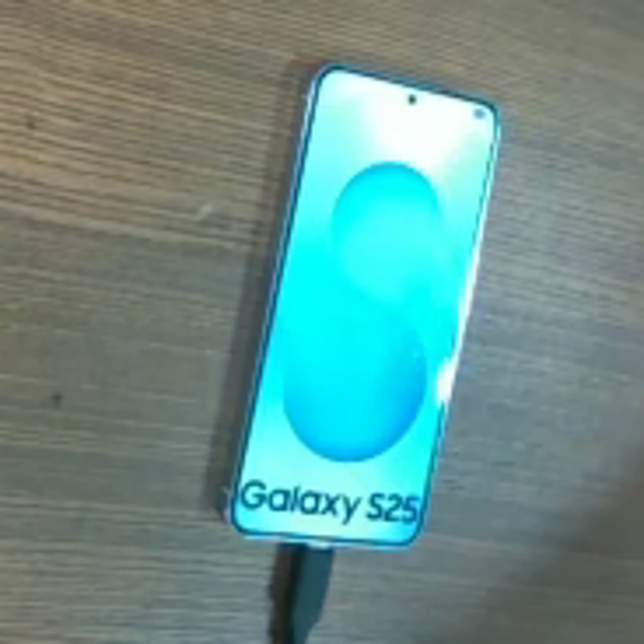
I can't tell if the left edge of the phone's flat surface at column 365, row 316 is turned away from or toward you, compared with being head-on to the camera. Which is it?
toward

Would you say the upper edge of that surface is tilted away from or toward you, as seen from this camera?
toward

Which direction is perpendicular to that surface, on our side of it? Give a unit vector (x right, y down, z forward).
(0.46, 0.19, -0.87)

